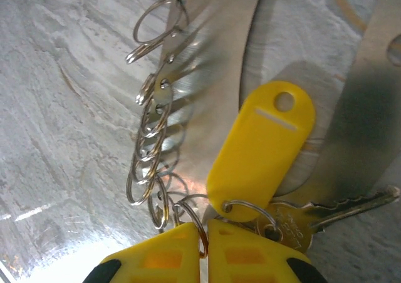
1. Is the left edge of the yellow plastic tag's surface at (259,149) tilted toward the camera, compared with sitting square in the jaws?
No
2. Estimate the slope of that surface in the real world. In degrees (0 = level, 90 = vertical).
8°
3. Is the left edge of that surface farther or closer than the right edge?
Farther
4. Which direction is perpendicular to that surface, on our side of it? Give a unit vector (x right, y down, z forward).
(-0.41, 0.05, -0.91)
